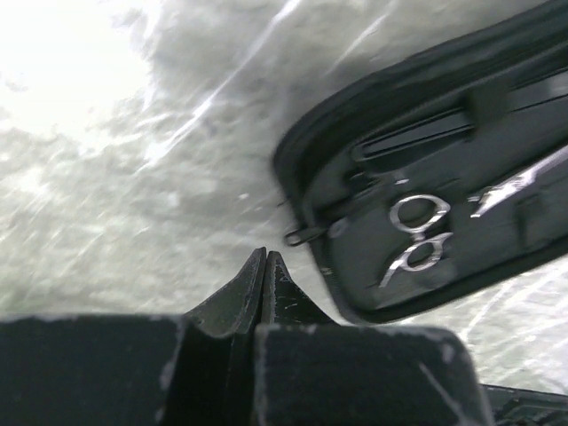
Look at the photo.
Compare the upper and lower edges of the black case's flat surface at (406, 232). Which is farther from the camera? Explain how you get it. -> Normal (right, down, forward): x=0.19, y=0.58, z=-0.79
Result: The lower edge
